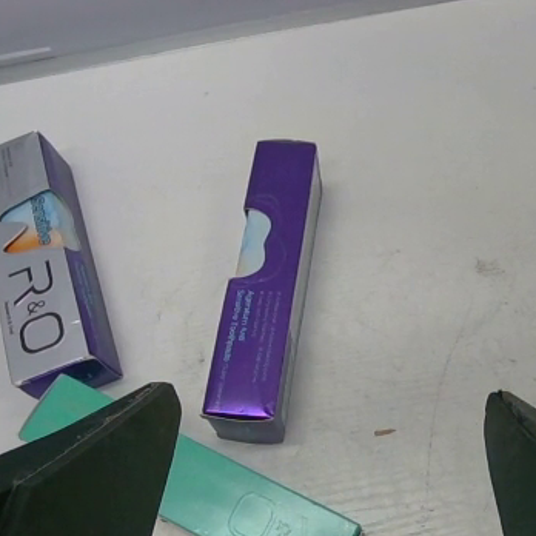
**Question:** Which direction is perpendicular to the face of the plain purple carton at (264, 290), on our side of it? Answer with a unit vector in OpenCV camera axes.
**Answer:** (-0.14, -0.51, -0.85)

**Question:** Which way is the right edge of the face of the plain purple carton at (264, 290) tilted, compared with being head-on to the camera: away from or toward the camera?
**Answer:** toward

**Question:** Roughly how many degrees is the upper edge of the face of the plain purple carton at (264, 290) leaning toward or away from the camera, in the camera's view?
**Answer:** away by 29°

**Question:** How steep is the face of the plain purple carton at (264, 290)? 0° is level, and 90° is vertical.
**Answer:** 2°

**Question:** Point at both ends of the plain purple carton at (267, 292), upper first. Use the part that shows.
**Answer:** (295, 140) and (240, 441)

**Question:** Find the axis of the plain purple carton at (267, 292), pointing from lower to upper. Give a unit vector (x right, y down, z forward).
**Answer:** (0.17, -0.86, 0.49)

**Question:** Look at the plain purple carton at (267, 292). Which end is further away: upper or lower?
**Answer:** upper

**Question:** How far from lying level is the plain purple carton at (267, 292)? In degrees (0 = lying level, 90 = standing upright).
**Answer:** 0°

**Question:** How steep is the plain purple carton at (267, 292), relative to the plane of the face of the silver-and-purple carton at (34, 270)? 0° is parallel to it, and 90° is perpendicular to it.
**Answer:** 0°

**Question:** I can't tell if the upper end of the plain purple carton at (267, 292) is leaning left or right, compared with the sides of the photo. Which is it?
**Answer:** right

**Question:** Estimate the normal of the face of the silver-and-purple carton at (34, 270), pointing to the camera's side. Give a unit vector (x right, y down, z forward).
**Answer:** (-0.18, -0.51, -0.84)

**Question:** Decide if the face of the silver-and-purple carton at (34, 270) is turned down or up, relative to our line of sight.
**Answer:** up

